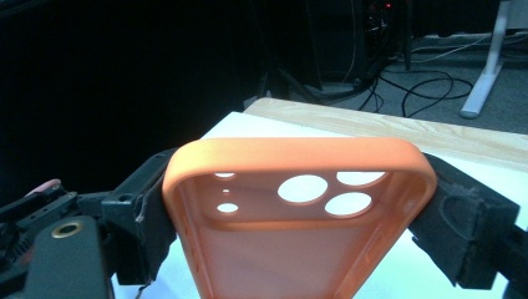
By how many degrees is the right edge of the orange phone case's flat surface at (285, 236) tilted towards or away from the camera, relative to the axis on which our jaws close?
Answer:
1 deg away from the camera
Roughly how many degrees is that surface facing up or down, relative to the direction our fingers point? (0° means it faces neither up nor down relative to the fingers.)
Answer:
21 deg down
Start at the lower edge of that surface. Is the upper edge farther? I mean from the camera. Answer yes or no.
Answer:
no
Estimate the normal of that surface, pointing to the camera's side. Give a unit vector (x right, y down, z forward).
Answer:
[0.02, 0.63, -0.78]
